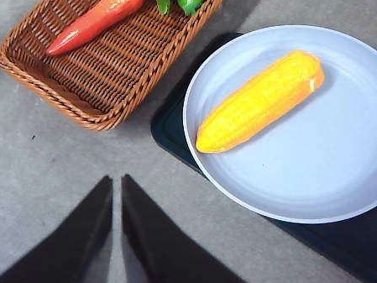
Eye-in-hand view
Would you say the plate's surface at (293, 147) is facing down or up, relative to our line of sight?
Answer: up
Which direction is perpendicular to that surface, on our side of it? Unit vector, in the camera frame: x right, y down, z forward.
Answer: (-0.13, -0.36, -0.92)
